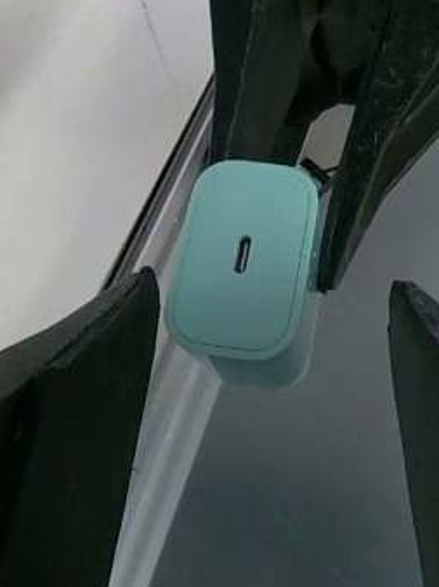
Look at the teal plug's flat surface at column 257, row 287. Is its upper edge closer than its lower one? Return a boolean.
False
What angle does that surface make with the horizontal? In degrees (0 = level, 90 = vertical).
47°.
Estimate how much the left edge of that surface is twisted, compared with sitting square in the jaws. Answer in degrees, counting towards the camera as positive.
-3
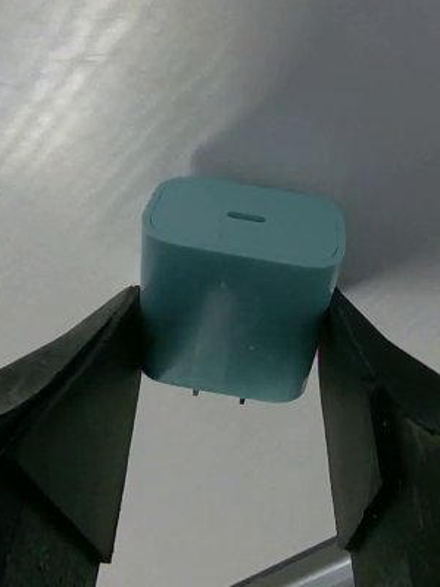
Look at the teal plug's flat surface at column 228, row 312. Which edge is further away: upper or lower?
Lower.
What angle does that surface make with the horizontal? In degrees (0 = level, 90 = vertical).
4°.
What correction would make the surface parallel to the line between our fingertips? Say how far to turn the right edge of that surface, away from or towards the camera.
Turn it away from the camera by 4°.
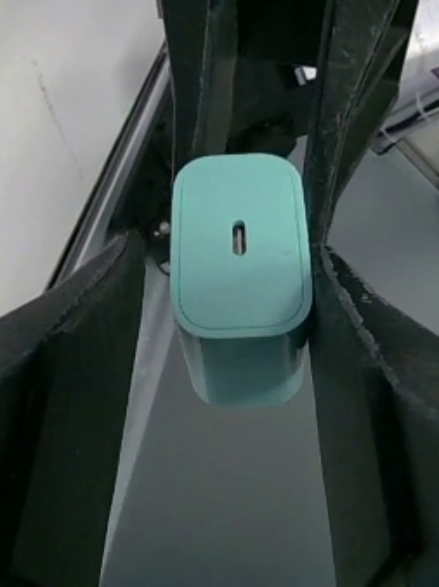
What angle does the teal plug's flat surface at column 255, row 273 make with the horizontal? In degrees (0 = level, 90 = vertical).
44°.
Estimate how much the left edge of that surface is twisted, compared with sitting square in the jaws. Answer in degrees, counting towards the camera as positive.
1
